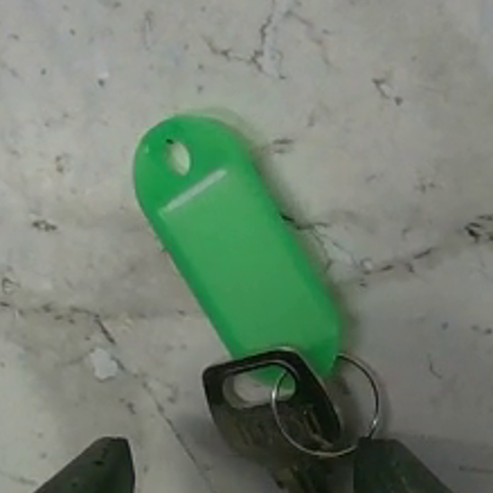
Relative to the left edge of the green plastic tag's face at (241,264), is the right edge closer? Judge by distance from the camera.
Yes
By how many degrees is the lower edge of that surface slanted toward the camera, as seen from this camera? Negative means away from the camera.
-14
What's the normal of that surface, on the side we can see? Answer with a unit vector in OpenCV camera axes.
(-0.29, 0.21, -0.93)
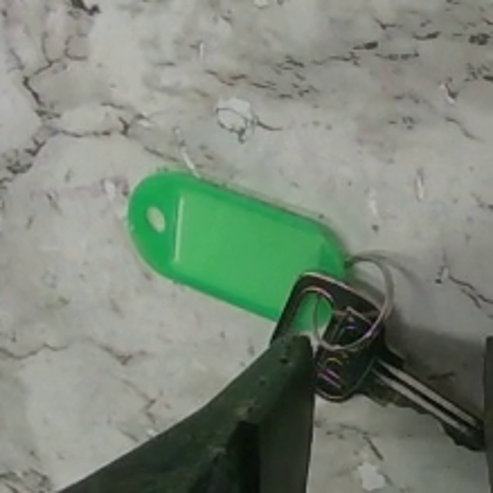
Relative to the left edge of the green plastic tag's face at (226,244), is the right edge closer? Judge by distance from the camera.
Yes
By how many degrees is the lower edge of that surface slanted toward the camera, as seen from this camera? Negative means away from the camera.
-16
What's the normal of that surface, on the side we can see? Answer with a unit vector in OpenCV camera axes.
(-0.55, 0.23, -0.80)
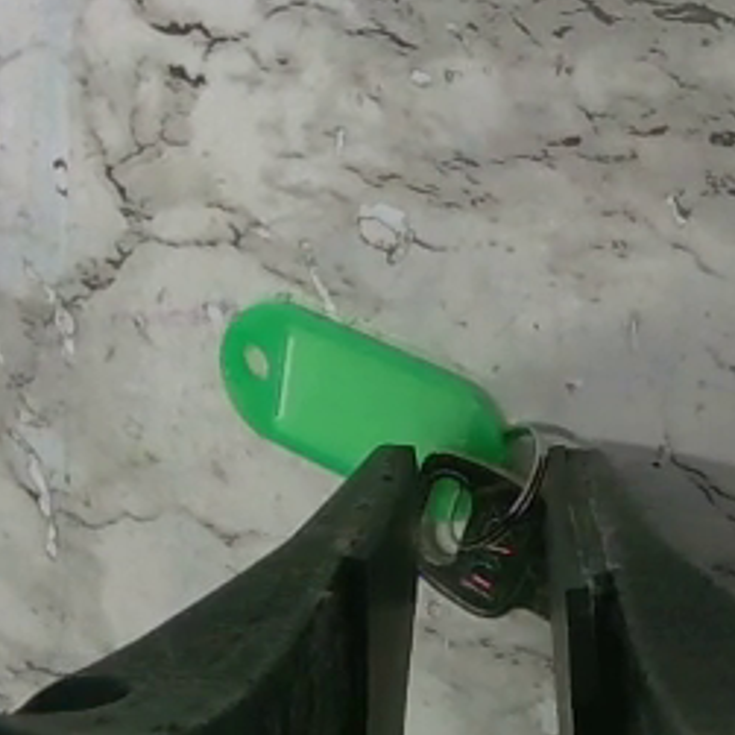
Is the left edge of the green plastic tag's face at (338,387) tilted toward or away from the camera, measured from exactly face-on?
Away
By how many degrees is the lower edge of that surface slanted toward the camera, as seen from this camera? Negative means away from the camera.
-13
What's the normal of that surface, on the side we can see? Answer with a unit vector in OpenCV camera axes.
(-0.60, 0.16, -0.79)
